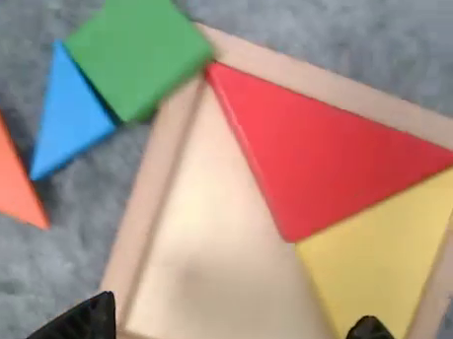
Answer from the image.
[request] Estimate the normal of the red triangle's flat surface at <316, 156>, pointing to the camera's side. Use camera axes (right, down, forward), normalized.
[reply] (0.20, -0.07, -0.98)
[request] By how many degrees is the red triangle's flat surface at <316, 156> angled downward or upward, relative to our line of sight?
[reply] upward by 5°
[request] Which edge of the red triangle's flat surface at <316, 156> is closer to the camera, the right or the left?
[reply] the left edge
